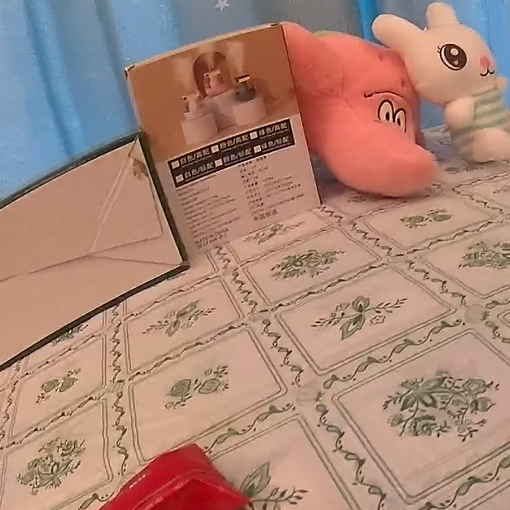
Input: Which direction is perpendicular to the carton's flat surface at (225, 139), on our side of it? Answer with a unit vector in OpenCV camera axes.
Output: (0.26, 0.29, -0.92)
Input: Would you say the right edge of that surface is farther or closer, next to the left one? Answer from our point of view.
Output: farther
